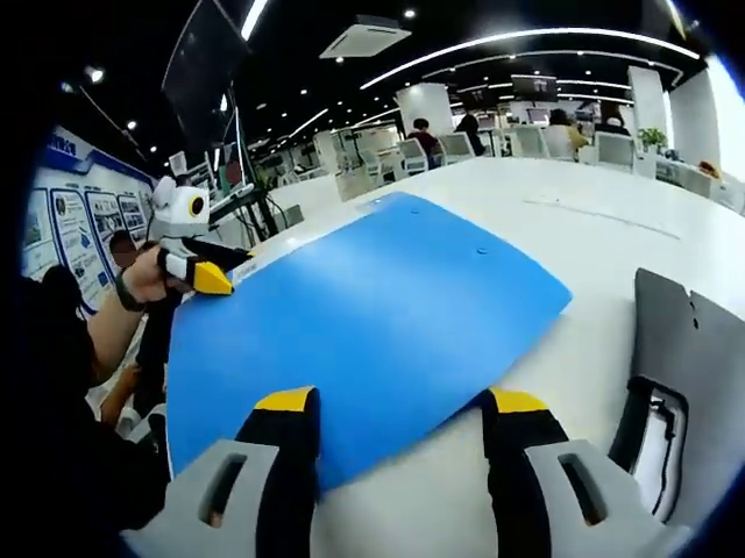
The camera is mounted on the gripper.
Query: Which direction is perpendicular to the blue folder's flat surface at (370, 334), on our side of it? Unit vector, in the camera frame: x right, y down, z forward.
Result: (-0.22, -0.75, -0.62)
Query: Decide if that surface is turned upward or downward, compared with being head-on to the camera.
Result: upward
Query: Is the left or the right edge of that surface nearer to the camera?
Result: the right edge
